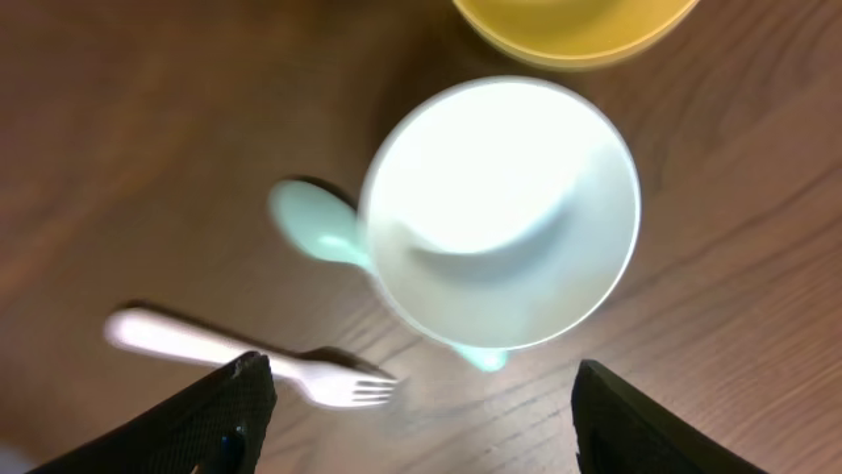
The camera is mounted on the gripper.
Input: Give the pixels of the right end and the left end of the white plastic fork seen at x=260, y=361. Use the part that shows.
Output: x=391, y=399 and x=109, y=318
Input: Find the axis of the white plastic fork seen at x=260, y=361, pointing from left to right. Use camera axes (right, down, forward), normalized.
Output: [0.95, 0.31, 0.11]
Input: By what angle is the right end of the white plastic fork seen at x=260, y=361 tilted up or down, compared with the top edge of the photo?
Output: Down by 16 degrees
